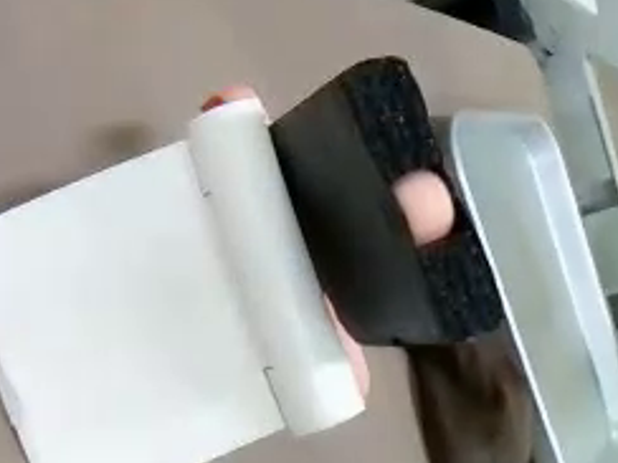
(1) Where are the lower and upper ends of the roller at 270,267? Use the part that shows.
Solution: 325,428 and 221,104
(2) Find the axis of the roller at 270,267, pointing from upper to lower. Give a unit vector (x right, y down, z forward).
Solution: (0.31, 0.95, -0.05)
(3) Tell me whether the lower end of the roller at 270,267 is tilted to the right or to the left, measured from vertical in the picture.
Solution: To the right
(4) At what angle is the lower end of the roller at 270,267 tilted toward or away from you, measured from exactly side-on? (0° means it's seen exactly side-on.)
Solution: 1 degree toward me
